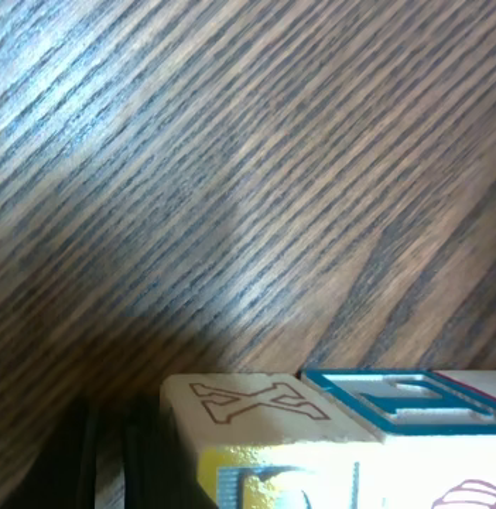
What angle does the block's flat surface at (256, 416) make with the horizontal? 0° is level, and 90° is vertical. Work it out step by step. Normal (right, down, forward): [0.02, -0.98, -0.17]
Up: [0.35, 0.09, -0.93]
Result: 85 deg
